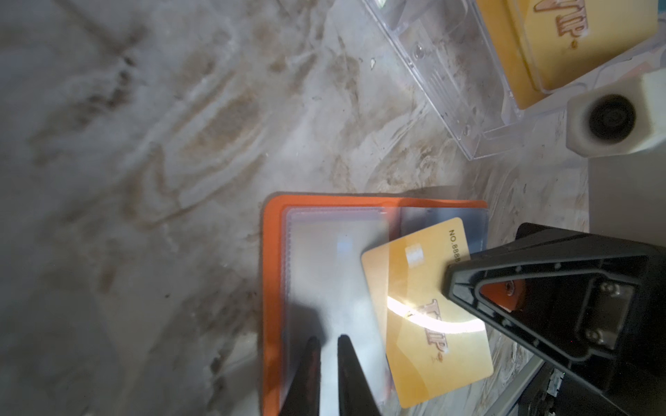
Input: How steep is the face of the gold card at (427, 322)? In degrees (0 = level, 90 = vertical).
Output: 31 deg
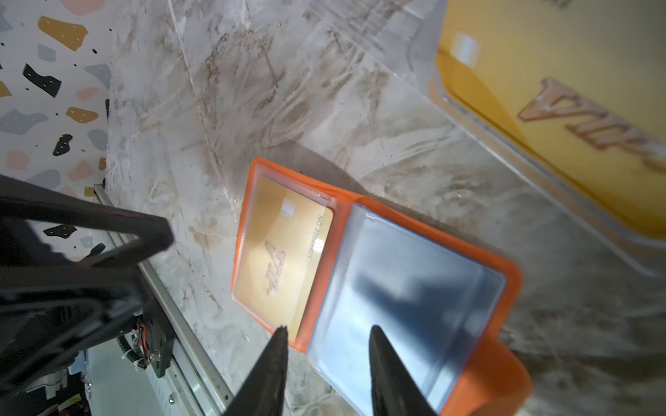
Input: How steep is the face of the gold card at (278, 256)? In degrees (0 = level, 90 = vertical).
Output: 8 deg
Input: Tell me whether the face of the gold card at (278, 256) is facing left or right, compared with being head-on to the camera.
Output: left
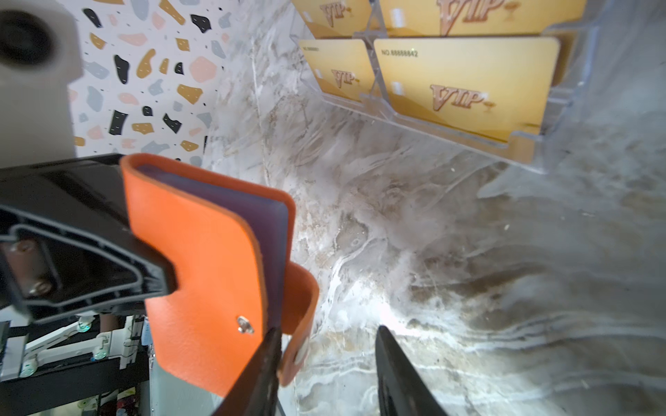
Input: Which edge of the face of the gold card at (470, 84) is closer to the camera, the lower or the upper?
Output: the upper edge
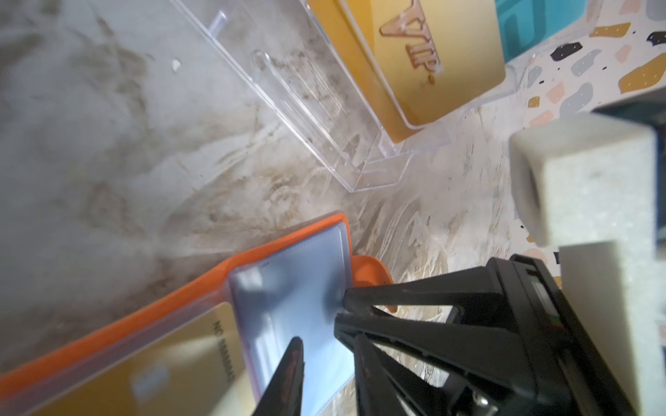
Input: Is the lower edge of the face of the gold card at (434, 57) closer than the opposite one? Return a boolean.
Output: false
